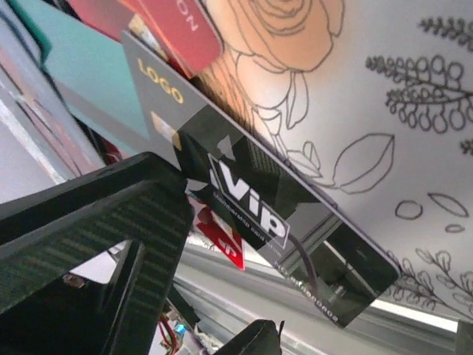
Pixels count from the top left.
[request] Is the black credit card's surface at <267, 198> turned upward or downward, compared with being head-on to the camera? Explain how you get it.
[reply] Normal (right, down, forward): x=-0.75, y=0.54, z=-0.39
Result: down
